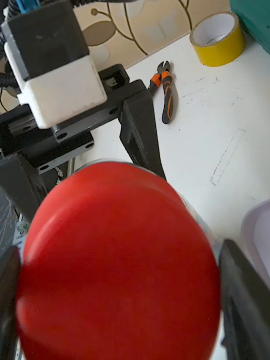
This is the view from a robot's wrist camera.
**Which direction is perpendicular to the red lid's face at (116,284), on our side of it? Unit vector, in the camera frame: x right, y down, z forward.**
(0.14, 0.19, -0.97)

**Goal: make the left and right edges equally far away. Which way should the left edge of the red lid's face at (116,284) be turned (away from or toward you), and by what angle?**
turn it 5° away from me

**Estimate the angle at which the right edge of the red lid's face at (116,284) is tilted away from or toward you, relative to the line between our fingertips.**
3° away

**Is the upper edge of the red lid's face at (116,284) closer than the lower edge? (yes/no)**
yes

